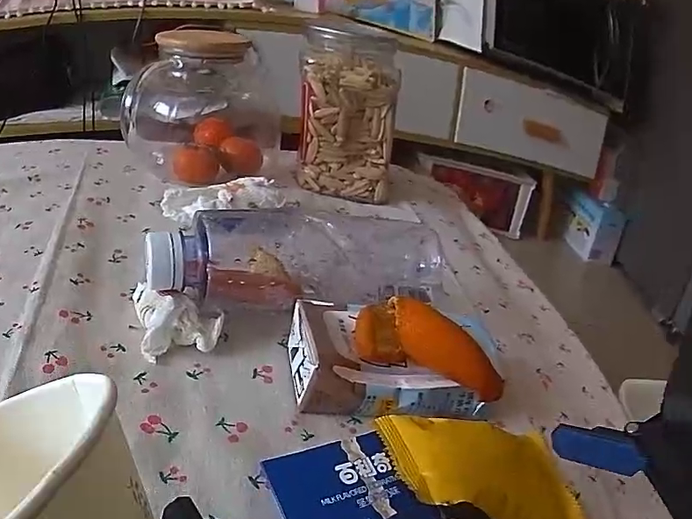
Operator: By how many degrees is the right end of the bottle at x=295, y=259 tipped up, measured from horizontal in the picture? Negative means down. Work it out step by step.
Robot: Ends: right x=443, y=263; left x=144, y=262
Result: 0
